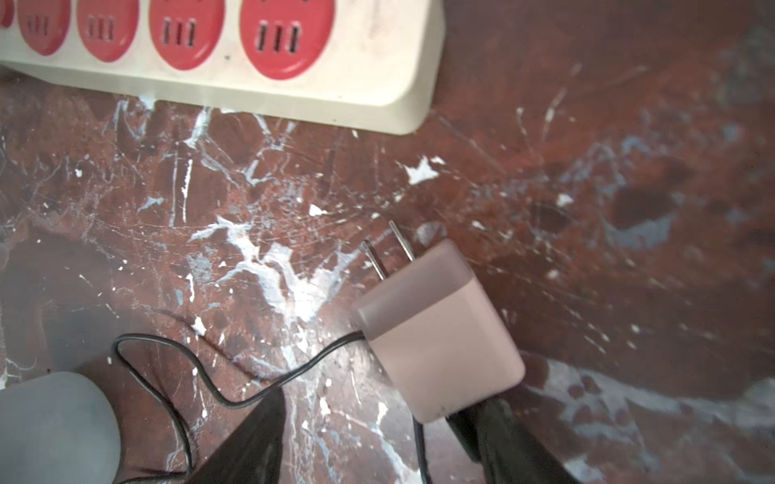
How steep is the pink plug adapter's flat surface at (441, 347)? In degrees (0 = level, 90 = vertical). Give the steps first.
Normal (right, down, forward): [-0.22, 0.12, -0.97]
Up: [-0.26, 0.06, -0.96]
Result: 4°

